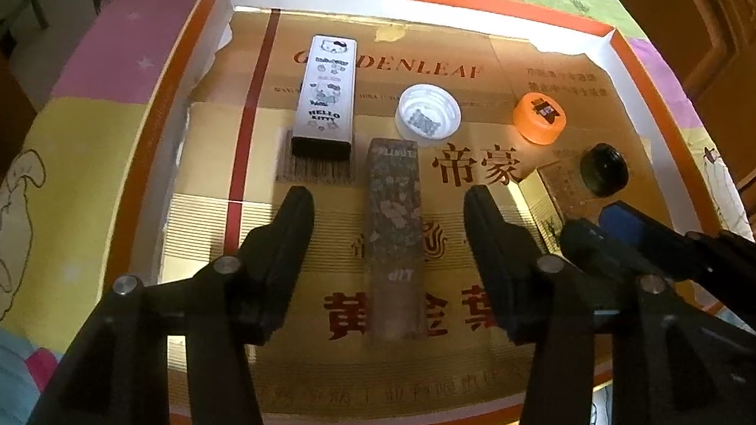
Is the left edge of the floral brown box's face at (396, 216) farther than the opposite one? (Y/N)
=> N
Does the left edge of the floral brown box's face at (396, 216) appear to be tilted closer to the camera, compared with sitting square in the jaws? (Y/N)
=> Y
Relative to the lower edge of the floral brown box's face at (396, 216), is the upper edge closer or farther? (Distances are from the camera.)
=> Farther.
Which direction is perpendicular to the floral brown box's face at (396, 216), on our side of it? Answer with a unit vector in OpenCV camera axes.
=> (0.17, -0.34, -0.92)
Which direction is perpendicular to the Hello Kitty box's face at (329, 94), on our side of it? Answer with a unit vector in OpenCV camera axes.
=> (0.16, -0.49, -0.86)
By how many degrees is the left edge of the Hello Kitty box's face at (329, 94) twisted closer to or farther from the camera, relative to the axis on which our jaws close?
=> 10° closer.
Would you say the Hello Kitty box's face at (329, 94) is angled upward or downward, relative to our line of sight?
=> Up.
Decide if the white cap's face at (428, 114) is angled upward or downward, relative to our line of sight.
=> Up.
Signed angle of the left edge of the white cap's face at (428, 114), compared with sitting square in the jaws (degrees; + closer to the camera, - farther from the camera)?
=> 10
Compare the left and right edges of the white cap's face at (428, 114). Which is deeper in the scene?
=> Right.
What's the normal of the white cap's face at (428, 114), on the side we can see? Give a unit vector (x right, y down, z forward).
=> (0.16, -0.22, -0.96)
